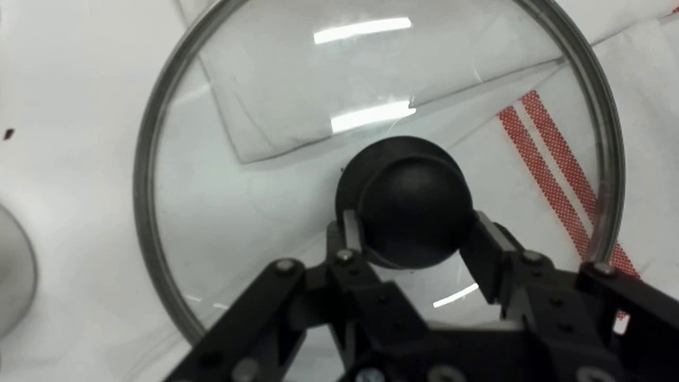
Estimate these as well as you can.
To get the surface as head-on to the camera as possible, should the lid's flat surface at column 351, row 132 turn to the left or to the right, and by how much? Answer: Turn it left by 6 degrees.
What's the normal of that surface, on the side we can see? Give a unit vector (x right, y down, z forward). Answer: (0.08, 0.12, -0.99)
